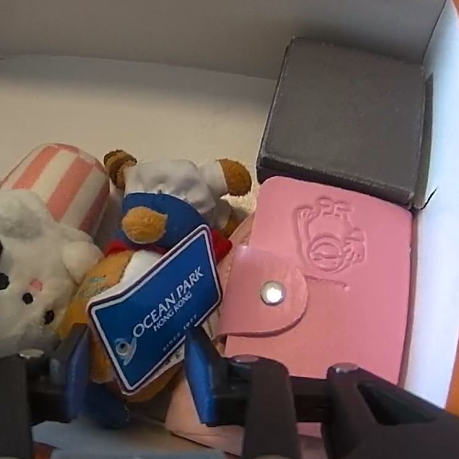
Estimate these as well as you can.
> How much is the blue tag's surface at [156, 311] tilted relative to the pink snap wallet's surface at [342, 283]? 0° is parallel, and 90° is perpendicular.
44°
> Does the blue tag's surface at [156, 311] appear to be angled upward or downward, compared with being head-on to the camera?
downward
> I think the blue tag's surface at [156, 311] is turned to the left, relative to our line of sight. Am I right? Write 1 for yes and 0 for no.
0
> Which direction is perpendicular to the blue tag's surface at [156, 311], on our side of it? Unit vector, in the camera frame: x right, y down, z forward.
x=0.65, y=0.11, z=-0.75
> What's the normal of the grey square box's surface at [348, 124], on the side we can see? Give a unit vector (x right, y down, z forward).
x=-0.08, y=-0.32, z=-0.94
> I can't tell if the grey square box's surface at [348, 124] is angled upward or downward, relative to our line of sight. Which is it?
upward
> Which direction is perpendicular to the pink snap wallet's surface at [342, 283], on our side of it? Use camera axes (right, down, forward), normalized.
x=0.07, y=-0.34, z=-0.94
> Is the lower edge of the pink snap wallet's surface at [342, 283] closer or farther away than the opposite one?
closer
